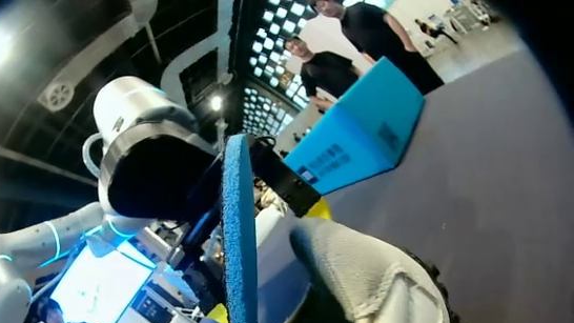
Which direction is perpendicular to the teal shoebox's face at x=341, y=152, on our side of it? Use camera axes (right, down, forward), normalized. x=-0.58, y=0.67, z=-0.47
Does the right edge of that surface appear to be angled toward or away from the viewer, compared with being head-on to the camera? toward the viewer
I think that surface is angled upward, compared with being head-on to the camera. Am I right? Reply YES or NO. NO
